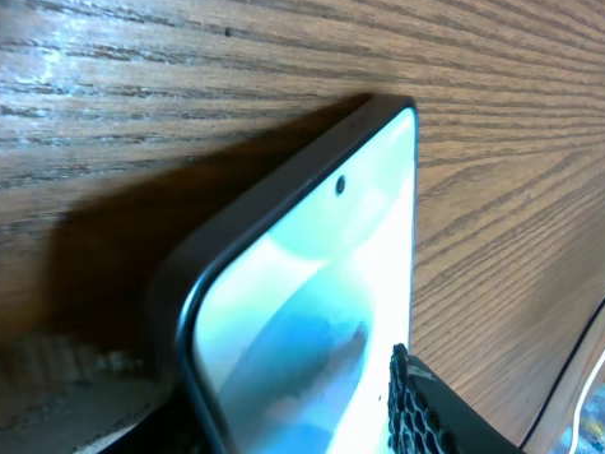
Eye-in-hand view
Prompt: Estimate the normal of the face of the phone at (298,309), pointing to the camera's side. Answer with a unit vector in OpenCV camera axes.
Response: [0.74, 0.24, -0.63]

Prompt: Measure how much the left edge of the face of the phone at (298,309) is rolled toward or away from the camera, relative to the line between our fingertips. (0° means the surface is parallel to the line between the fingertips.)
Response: 50° toward

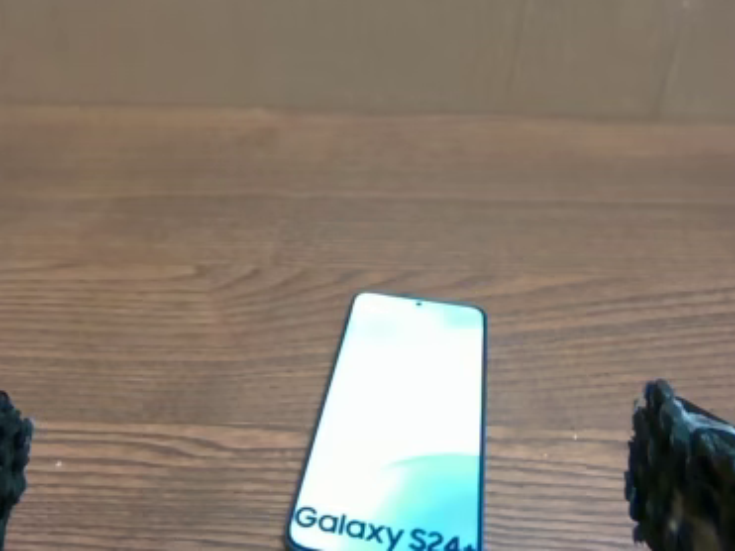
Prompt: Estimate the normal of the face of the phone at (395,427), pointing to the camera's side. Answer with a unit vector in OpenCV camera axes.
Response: [0.04, -0.79, -0.61]

